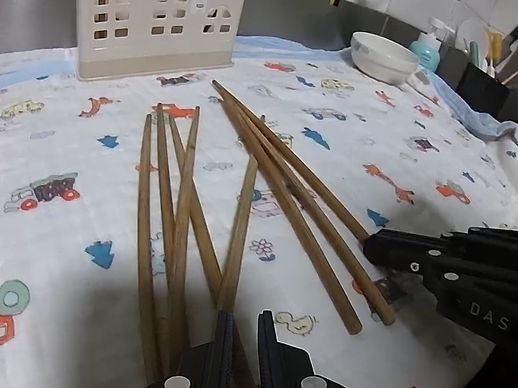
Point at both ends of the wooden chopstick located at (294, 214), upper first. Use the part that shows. (225, 99) and (356, 333)
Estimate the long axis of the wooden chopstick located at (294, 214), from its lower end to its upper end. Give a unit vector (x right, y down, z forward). [-0.35, -0.68, 0.64]
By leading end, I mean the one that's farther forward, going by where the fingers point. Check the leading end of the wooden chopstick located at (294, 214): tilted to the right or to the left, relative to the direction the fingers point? to the left
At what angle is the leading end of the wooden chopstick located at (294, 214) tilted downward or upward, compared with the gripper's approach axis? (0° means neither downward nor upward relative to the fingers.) upward by 38°
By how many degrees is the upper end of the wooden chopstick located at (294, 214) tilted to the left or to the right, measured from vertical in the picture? to the left by 29°
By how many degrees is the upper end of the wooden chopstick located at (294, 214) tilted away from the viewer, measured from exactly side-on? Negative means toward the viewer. 41
